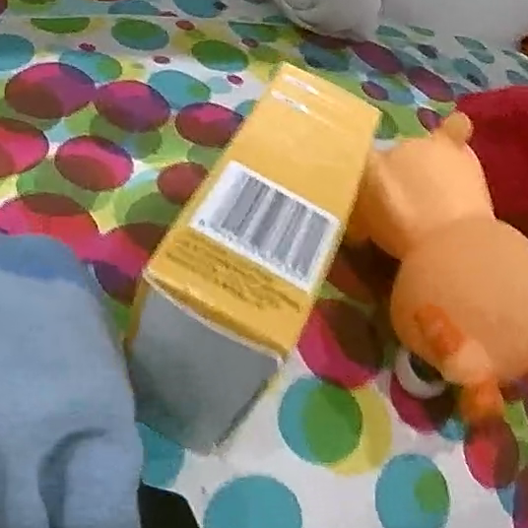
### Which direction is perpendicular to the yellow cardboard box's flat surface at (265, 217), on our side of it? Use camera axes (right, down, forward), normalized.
[0.34, -0.59, -0.73]

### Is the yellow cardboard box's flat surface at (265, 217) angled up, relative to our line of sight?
yes

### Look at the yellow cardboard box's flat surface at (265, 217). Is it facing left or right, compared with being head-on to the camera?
right

